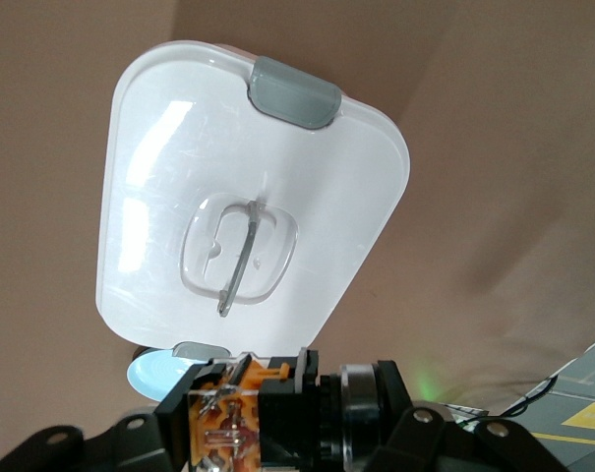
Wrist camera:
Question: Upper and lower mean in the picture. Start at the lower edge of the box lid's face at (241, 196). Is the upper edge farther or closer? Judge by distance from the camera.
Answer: closer

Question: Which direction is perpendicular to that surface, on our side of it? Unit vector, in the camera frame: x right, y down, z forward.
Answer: (0.04, 0.62, -0.79)

